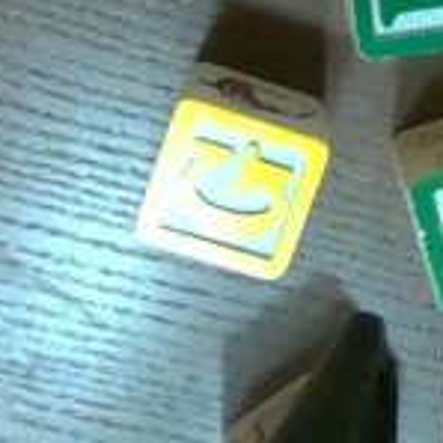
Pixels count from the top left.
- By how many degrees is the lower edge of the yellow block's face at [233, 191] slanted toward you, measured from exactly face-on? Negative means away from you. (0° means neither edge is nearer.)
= -22
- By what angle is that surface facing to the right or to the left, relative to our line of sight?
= 4 deg left
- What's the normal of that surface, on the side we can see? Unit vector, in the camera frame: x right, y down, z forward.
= (-0.08, 0.41, -0.91)
